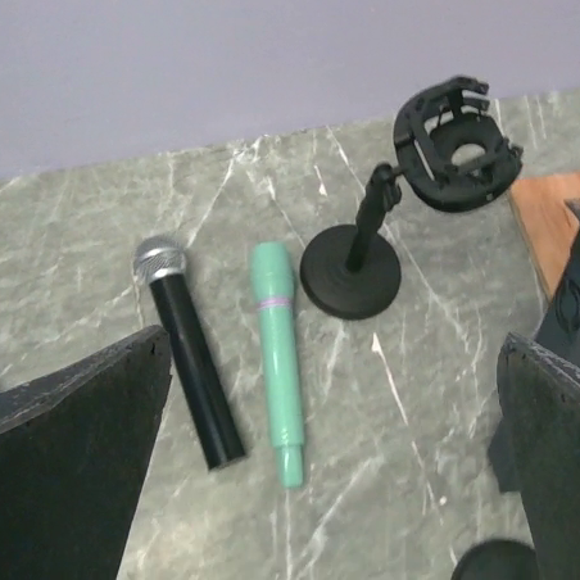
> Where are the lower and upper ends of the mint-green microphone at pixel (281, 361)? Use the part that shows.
(290, 488) and (273, 241)
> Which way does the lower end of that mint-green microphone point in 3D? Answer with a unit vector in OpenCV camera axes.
[0.07, 0.94, -0.33]
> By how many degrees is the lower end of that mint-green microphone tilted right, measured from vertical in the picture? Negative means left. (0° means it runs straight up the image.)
4
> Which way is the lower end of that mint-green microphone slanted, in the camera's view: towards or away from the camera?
Towards the camera
